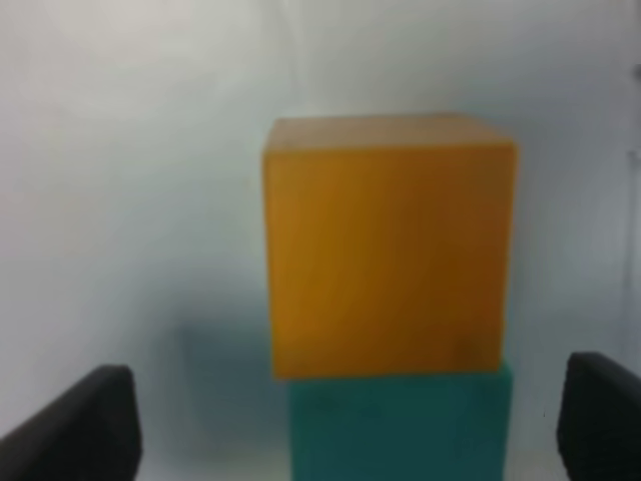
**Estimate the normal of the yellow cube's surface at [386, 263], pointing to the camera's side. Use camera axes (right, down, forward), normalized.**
[0.07, 0.33, -0.94]

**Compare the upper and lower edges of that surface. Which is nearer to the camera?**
Upper

